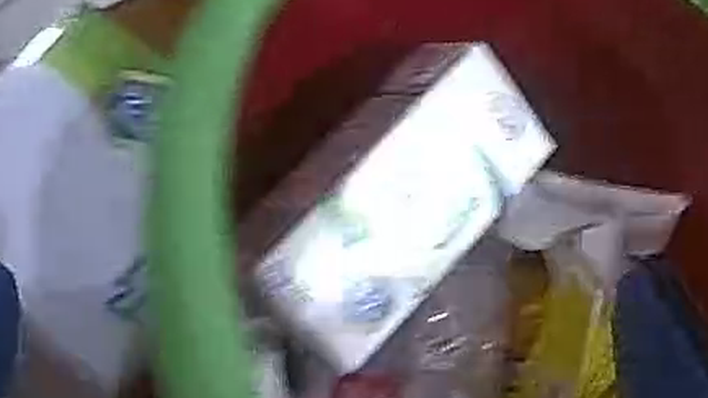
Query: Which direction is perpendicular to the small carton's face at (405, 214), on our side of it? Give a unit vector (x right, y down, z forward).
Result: (0.47, 0.10, -0.88)
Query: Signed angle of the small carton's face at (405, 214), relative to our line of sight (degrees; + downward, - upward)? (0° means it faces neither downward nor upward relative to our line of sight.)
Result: 8
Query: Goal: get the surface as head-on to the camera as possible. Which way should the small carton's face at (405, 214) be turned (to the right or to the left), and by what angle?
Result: turn it left by 31°
